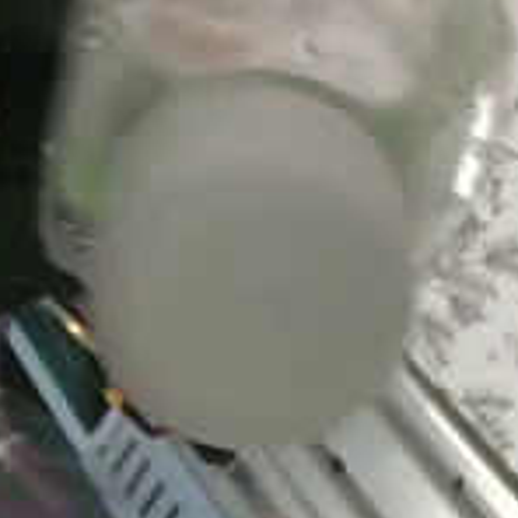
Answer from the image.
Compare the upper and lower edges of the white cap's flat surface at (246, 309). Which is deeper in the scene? The lower edge.
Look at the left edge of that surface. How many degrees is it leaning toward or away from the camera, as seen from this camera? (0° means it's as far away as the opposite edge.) Away from the camera by 7 deg.
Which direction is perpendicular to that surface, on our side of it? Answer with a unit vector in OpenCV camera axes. (-0.10, 0.36, -0.93)
